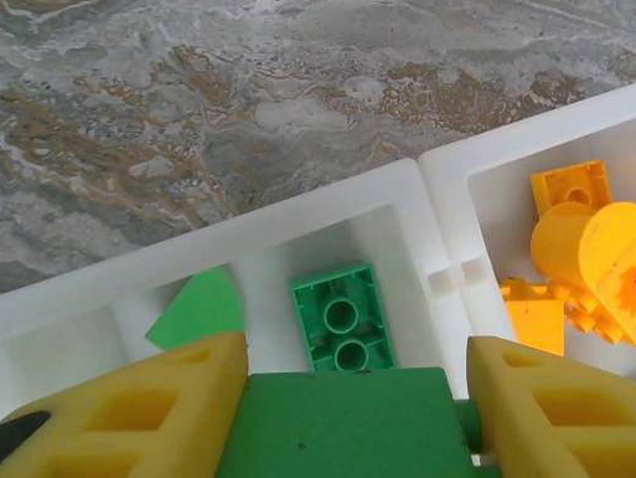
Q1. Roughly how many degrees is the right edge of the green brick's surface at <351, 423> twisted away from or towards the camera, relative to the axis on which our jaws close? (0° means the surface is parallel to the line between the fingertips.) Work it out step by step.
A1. Normal (right, down, forward): [-0.08, -0.91, -0.42]
Line between the fingertips: [1.00, 0.00, -0.08]
Result: towards by 3°

